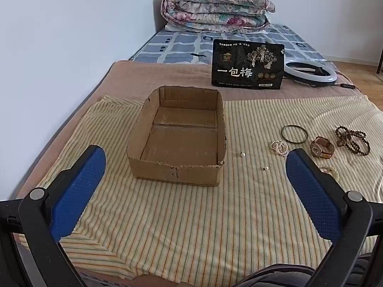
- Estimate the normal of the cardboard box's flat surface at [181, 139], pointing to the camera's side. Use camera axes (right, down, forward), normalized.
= x=0.00, y=-0.73, z=-0.69
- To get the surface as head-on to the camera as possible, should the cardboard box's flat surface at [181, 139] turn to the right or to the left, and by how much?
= Turn it to the right by 2°.
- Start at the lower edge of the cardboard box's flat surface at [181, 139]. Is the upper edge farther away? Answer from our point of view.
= Yes.
